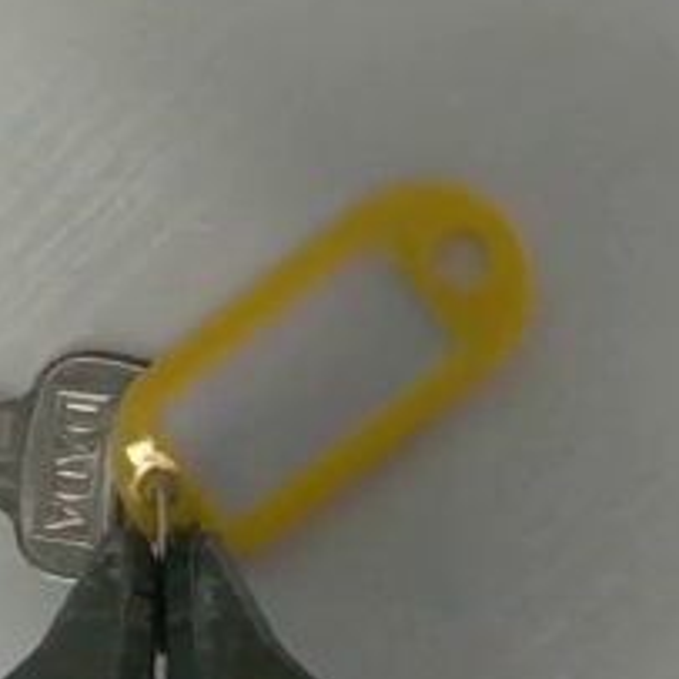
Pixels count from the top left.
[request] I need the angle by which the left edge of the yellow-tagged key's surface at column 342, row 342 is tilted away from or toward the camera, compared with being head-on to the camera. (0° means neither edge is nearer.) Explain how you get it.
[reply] Normal (right, down, forward): (-0.08, -0.03, -1.00)
Result: 4 degrees away.
